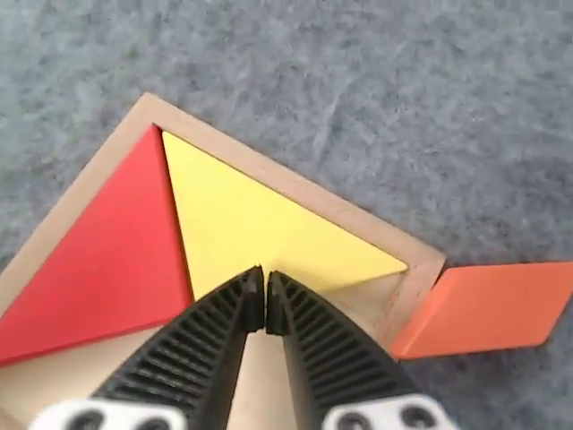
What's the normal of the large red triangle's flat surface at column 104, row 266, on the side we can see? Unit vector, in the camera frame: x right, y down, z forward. (-0.01, -0.28, -0.96)
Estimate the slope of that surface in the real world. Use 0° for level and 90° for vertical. 1°
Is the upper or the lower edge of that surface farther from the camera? Upper
